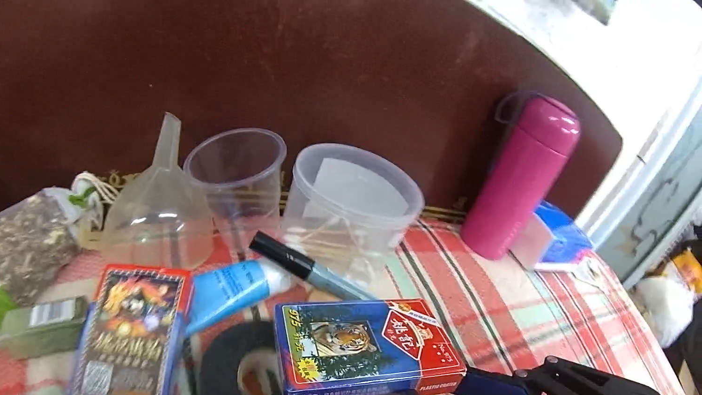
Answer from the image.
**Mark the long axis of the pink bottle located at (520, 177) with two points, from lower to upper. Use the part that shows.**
(476, 252) and (560, 102)

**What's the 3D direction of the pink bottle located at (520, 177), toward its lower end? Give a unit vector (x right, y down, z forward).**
x=-0.23, y=0.82, z=0.52

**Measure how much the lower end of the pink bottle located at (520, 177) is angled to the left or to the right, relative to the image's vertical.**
left by 29°

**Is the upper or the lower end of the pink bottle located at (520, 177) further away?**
lower

